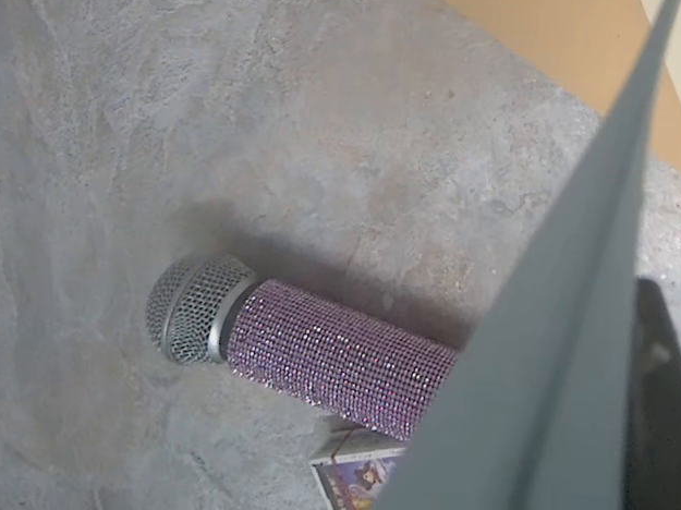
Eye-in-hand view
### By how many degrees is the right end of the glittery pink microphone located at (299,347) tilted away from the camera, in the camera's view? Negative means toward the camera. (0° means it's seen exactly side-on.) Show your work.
Ends: right (439,401); left (152,290)
Axis, left to right (right, down, forward): (0.84, 0.31, -0.45)
Result: -28

